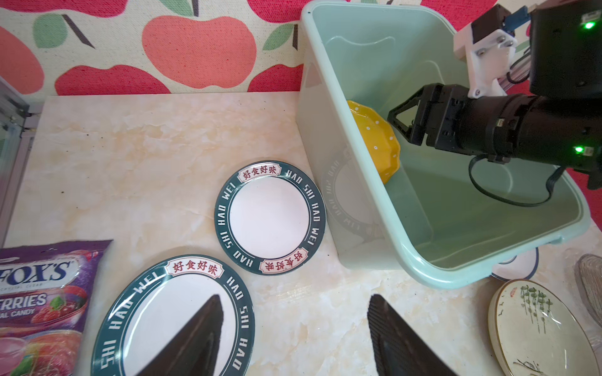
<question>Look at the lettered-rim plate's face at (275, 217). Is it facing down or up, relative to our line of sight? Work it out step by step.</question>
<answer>Normal (right, down, forward): (0.19, -0.41, -0.89)
Result: Up.</answer>
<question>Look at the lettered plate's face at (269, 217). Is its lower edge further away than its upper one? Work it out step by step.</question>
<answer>Normal (right, down, forward): (0.18, -0.41, -0.89)
Result: No.</answer>
